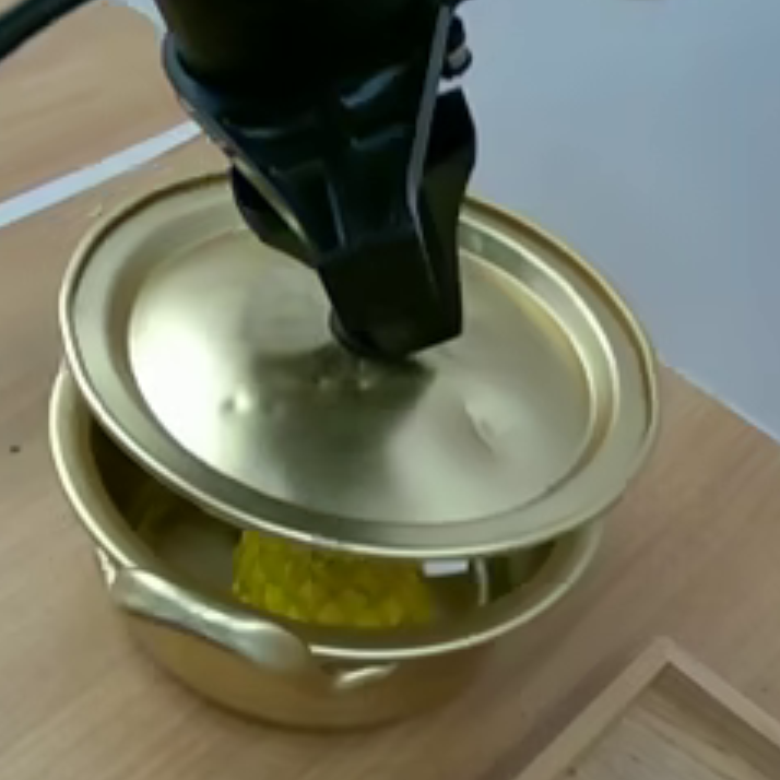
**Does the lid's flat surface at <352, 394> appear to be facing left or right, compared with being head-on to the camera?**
right

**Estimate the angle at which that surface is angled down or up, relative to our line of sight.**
45 degrees up

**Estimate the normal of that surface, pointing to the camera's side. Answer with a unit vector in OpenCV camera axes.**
(0.26, -0.69, -0.67)

